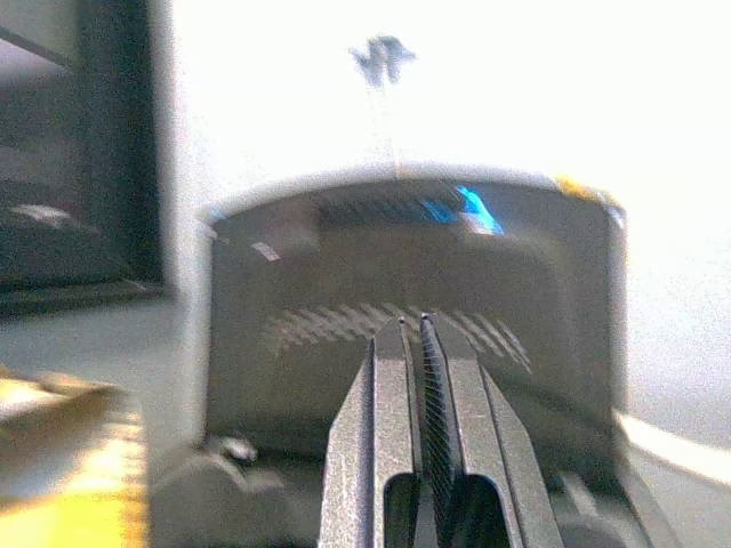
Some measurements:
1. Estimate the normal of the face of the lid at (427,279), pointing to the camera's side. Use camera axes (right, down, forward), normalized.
(-0.28, 0.05, -0.96)
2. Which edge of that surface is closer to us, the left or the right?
Right.
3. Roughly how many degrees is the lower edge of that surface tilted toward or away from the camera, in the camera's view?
Away by 4°.
